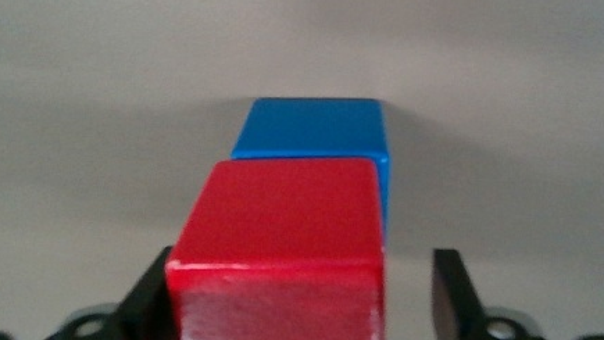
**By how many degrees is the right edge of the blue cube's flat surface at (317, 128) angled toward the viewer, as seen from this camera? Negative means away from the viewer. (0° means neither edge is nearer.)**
2

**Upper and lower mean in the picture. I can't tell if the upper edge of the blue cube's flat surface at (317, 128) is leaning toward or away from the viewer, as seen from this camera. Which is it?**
Away

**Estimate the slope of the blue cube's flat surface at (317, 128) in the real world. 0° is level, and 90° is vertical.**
89 deg

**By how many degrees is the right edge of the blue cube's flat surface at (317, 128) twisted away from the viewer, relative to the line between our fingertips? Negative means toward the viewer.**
1

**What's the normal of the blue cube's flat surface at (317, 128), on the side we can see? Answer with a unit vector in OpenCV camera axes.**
(-0.03, -0.87, -0.49)

